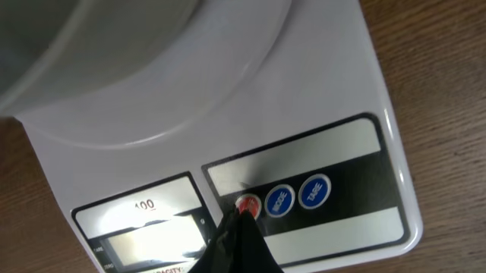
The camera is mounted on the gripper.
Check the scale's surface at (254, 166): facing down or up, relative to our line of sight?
down
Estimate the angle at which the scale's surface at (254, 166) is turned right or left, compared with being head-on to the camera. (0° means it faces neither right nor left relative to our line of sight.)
left by 8°
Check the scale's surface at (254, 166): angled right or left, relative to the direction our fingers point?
left
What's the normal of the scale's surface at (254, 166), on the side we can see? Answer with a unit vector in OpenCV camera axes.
x=-0.17, y=0.23, z=-0.96
